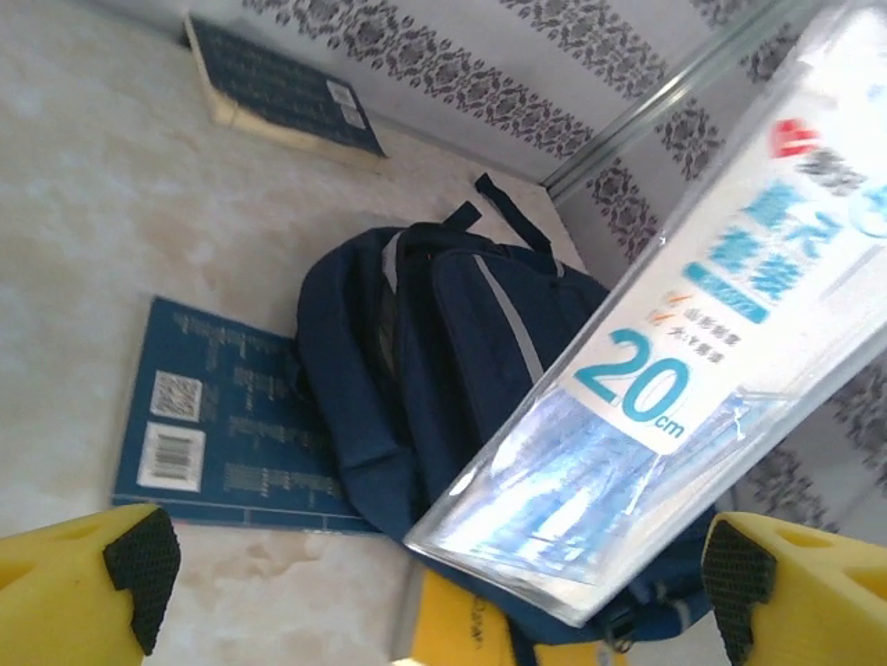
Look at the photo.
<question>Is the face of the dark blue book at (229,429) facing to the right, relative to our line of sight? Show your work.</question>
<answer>Normal (right, down, forward): x=0.64, y=-0.47, z=-0.61
Result: yes</answer>
